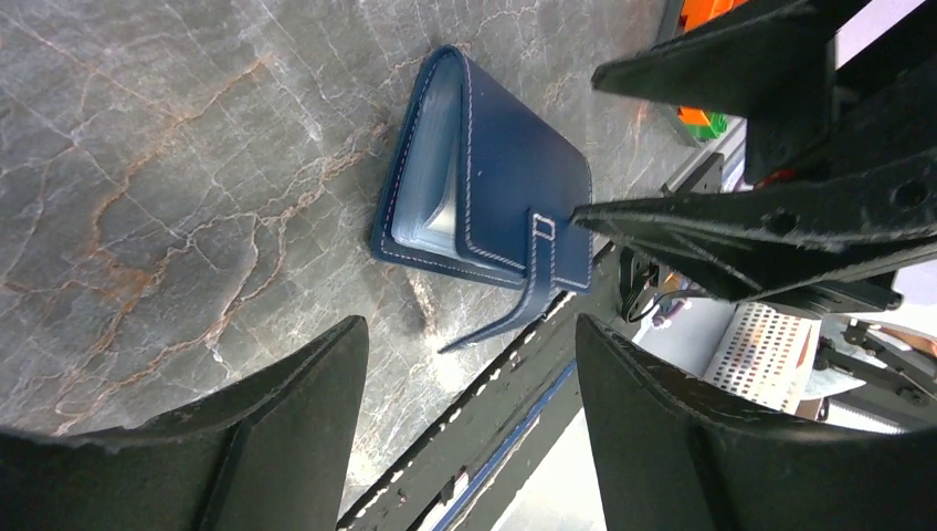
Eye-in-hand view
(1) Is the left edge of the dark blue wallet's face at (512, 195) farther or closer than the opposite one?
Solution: Closer
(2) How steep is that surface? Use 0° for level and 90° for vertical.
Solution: 22°
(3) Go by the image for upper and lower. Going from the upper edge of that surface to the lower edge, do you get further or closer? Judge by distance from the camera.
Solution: Closer
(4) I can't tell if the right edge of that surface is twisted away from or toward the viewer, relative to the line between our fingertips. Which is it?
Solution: Away
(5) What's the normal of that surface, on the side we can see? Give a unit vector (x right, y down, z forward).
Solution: x=0.76, y=-0.12, z=-0.63
